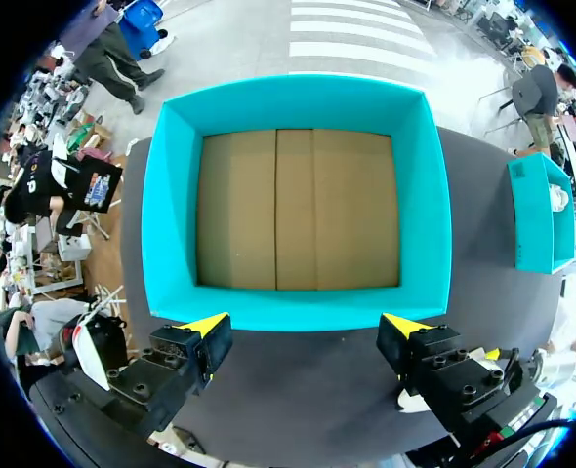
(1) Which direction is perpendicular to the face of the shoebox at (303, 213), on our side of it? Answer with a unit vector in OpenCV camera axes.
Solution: x=-0.08, y=-0.02, z=-1.00
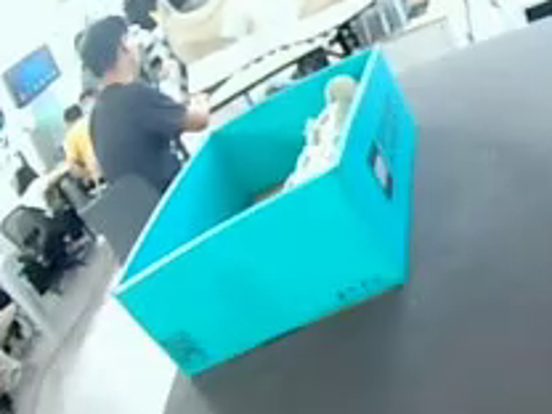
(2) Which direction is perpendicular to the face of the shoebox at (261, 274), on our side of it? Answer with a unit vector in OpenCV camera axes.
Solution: x=-0.19, y=0.54, z=-0.82
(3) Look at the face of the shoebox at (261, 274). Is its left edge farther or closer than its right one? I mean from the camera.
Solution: farther
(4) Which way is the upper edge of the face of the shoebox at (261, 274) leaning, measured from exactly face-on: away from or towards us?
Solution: towards
